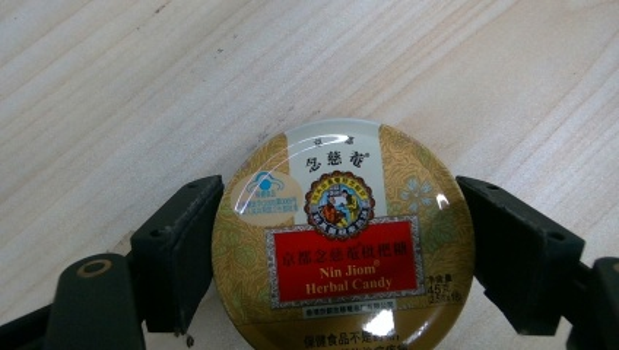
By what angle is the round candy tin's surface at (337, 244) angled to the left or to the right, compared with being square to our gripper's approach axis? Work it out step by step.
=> Normal (right, down, forward): x=0.00, y=-0.05, z=-1.00
Fingers: x=0.00, y=-0.30, z=0.95
Result: 0°.
